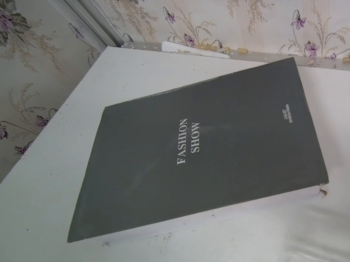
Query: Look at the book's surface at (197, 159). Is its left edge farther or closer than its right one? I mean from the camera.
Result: Farther
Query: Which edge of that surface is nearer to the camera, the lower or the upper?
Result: Lower
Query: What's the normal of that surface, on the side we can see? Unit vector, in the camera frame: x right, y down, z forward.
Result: x=-0.51, y=-0.53, z=-0.67
